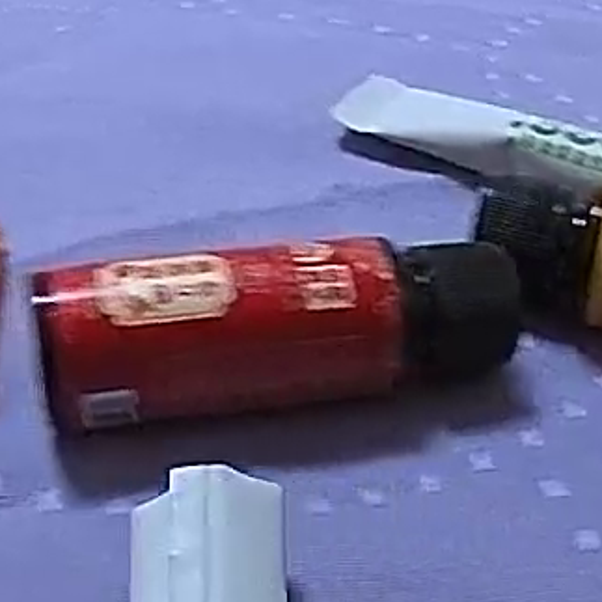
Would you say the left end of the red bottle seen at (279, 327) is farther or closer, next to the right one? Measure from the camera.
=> Closer
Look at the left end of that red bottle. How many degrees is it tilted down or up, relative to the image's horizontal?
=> Down by 7°
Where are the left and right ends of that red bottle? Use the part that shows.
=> (37, 358) and (521, 302)
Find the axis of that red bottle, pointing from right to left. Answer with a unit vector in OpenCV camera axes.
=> (-0.96, 0.11, -0.26)
